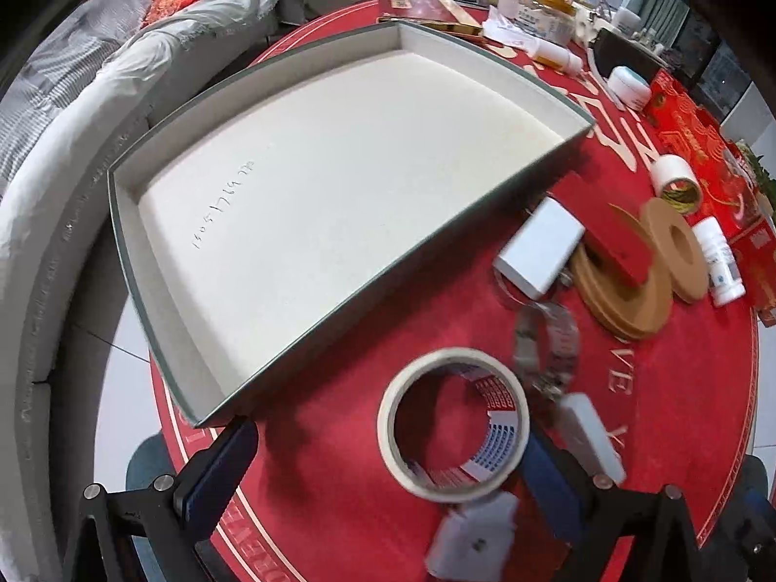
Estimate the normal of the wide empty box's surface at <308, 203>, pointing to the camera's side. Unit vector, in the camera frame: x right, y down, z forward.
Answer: [0.01, -0.37, -0.93]
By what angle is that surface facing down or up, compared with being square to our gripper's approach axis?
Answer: up by 29 deg
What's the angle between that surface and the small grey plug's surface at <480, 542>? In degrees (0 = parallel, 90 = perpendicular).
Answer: 6 deg
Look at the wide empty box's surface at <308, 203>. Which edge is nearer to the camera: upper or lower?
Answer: lower
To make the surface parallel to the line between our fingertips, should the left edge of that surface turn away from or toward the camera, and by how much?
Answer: turn it toward the camera by 1 deg
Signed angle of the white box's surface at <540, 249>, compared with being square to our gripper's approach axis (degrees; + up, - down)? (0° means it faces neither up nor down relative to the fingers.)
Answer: 27
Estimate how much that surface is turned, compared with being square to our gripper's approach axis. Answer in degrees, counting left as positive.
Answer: 3
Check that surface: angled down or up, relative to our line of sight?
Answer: up
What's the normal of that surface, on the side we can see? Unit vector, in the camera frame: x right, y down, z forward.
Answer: [-0.01, -0.34, -0.94]
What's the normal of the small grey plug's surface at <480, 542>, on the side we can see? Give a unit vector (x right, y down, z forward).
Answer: [0.04, -0.46, -0.88]
